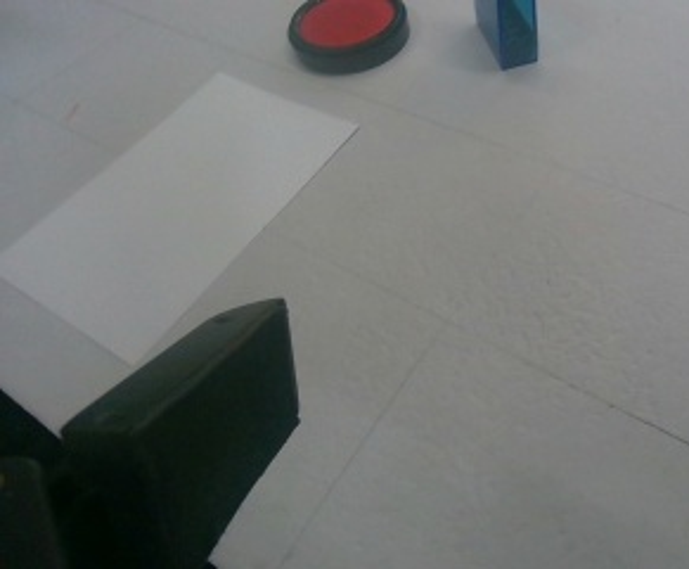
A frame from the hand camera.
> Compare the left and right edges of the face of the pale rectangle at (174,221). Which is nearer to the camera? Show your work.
Normal (right, down, forward): (-0.32, -0.51, -0.80)
Result: The right edge.
